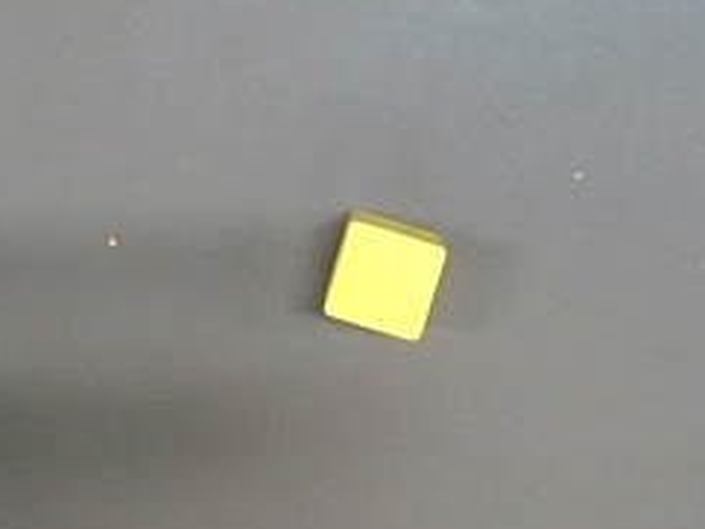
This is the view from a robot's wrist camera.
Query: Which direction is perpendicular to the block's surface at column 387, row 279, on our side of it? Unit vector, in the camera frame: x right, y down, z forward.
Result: (-0.02, 0.17, -0.99)
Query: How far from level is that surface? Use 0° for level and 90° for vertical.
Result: 1 degree.
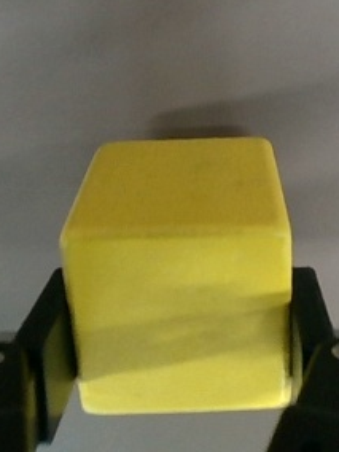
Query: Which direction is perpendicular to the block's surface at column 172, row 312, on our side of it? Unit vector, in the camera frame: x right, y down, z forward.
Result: (-0.06, 0.48, -0.88)
